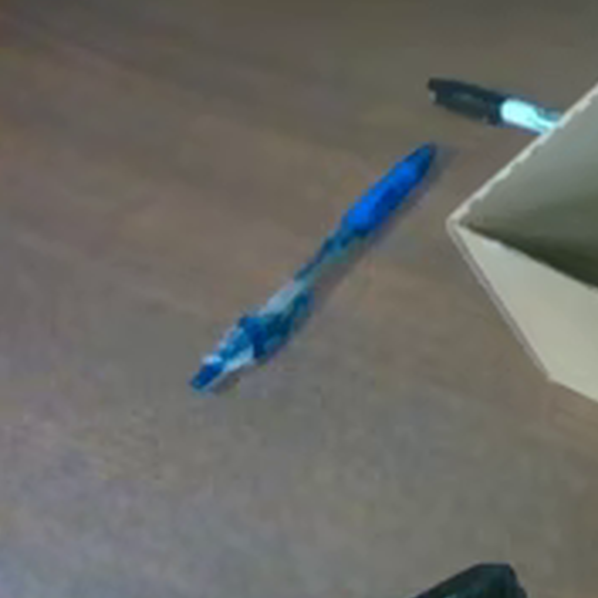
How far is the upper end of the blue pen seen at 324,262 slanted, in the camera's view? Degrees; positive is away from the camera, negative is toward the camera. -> 17
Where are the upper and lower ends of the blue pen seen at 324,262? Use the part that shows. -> 432,145 and 204,392
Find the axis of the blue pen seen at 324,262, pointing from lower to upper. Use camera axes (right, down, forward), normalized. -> [0.58, -0.77, 0.26]
